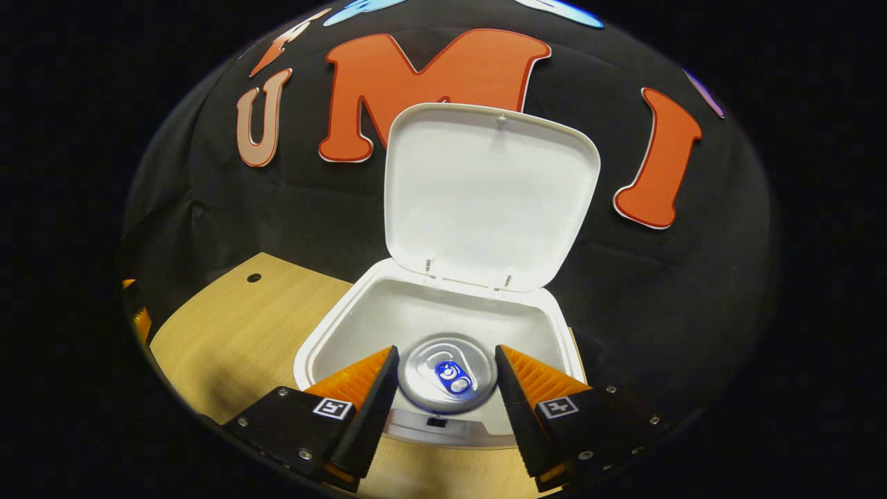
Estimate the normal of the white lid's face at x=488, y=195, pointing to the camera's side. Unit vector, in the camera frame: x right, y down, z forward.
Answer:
(-0.24, 0.46, -0.85)
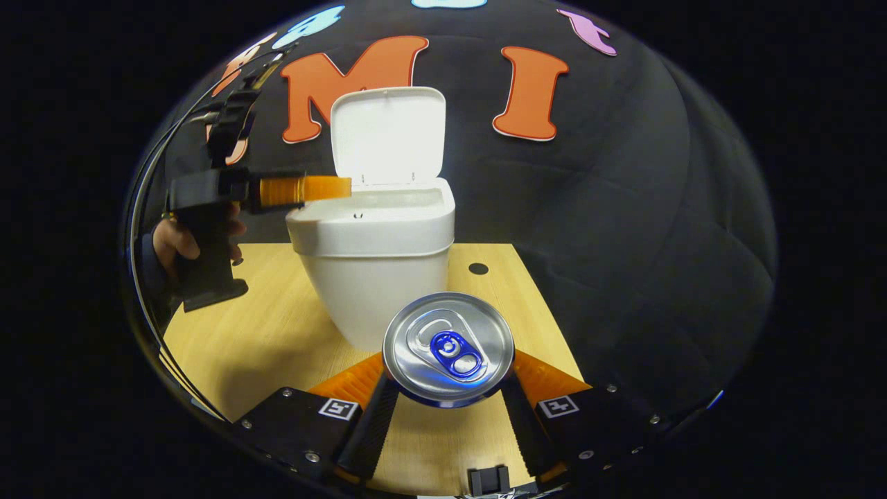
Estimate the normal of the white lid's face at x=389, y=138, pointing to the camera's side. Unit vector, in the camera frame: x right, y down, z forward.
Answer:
(0.01, 0.57, -0.82)
